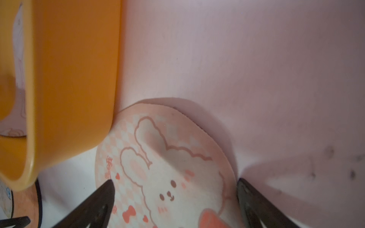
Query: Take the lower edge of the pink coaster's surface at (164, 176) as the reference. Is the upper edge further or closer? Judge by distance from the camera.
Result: closer
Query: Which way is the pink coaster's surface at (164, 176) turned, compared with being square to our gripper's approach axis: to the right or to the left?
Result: left
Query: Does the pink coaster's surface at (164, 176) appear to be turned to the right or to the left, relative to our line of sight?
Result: left
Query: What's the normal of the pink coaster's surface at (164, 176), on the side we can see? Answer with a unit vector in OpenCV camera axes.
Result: (-0.39, 0.12, -0.91)
